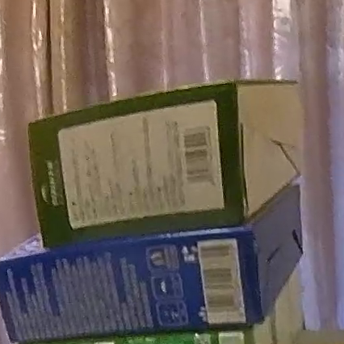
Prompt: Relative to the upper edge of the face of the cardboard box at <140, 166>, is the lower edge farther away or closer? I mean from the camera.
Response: farther away

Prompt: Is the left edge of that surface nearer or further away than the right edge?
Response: further away

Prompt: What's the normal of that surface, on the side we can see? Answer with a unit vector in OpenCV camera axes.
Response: (-0.36, 0.17, -0.92)

